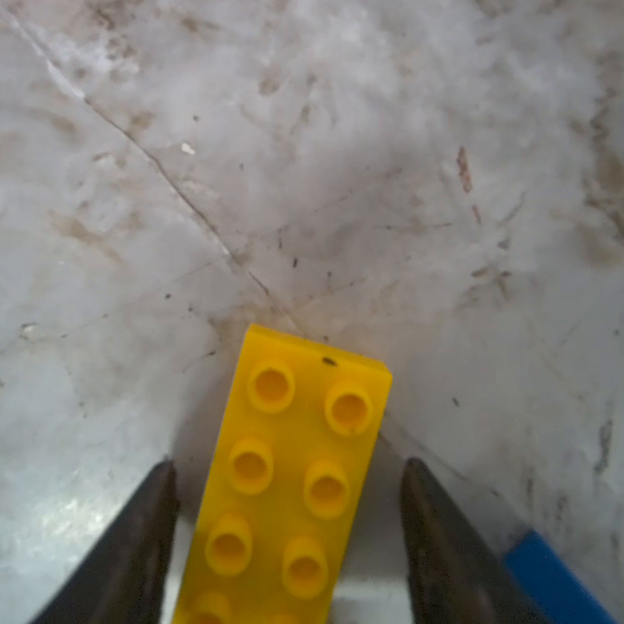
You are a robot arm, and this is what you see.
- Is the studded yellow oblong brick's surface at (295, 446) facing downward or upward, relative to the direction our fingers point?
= up
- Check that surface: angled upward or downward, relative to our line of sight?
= down
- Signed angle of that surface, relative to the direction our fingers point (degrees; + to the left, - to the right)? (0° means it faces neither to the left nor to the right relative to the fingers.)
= 1
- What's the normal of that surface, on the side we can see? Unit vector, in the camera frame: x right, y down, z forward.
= (0.05, 0.20, -0.98)
